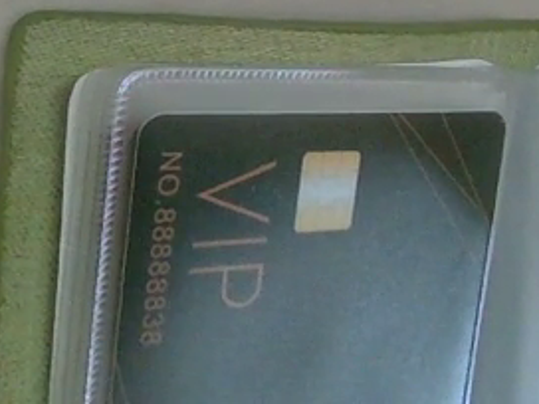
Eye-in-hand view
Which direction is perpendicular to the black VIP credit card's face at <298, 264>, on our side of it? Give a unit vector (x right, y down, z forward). x=0.37, y=0.43, z=-0.82
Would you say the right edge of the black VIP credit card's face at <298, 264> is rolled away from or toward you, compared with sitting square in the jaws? Away
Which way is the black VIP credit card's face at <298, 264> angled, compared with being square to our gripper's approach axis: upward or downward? Up
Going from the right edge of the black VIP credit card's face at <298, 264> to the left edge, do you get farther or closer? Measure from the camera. Closer
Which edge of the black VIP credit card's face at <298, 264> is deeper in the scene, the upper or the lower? Lower
